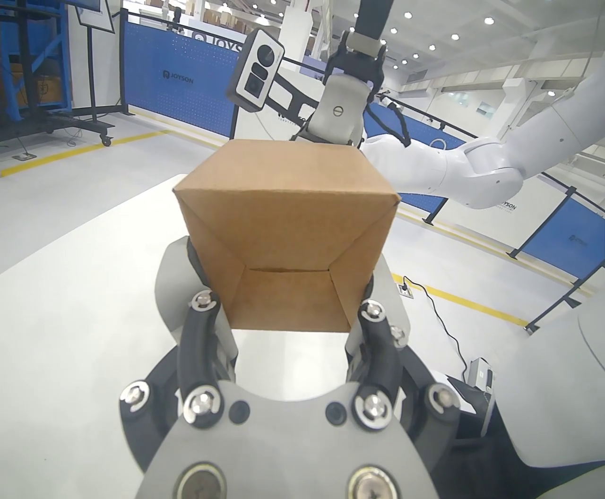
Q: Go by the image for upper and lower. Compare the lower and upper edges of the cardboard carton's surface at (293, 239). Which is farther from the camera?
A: lower
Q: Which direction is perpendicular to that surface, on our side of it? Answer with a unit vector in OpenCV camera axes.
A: (0.01, 0.61, -0.79)
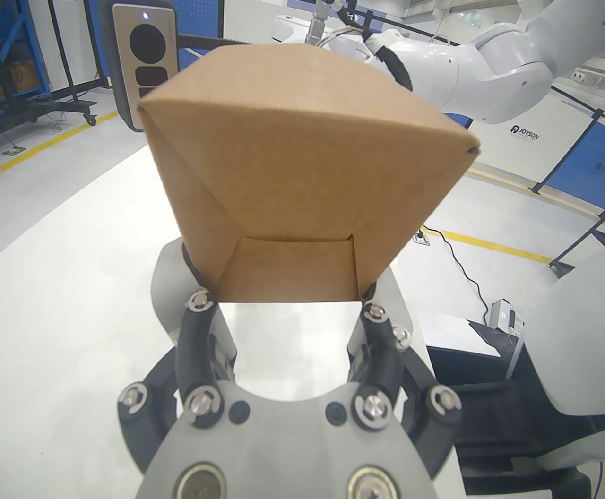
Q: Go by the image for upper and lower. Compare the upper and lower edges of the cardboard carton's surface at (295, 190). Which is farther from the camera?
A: lower
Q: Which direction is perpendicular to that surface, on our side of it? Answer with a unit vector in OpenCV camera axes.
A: (0.05, 0.75, -0.66)
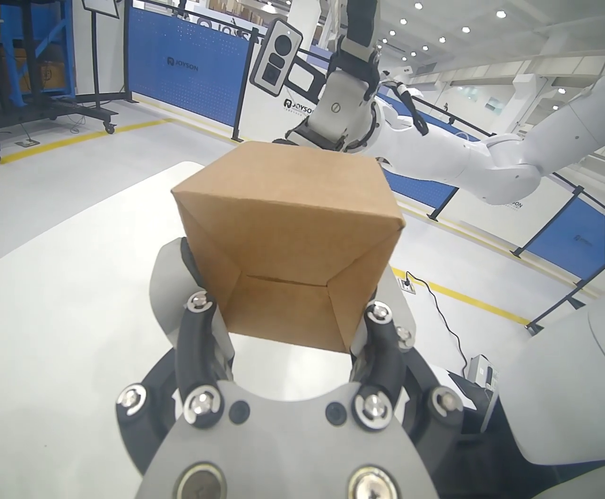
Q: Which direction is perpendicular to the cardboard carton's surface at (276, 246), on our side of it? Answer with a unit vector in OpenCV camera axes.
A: (-0.09, 0.66, -0.75)
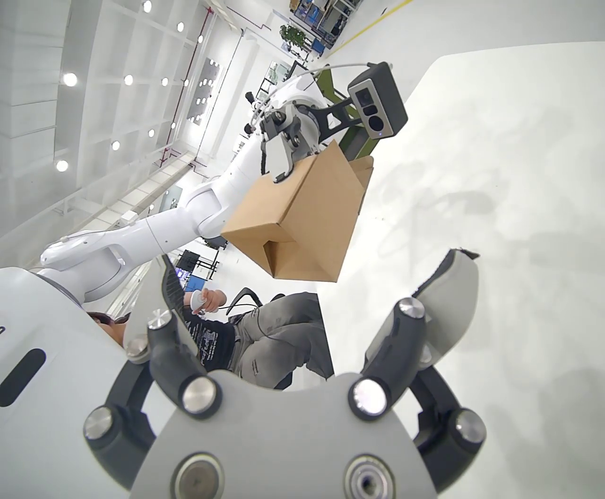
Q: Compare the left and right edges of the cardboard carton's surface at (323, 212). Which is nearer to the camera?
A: left
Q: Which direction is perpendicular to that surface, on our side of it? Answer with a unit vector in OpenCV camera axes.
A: (0.70, -0.06, -0.71)
